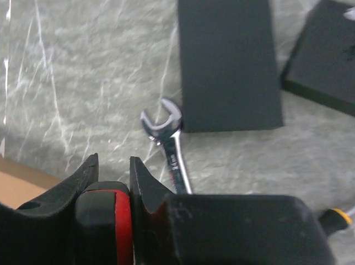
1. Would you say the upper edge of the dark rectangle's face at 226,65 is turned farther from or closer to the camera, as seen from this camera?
farther
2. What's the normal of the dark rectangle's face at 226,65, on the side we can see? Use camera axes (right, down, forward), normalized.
(0.03, -0.13, -0.99)
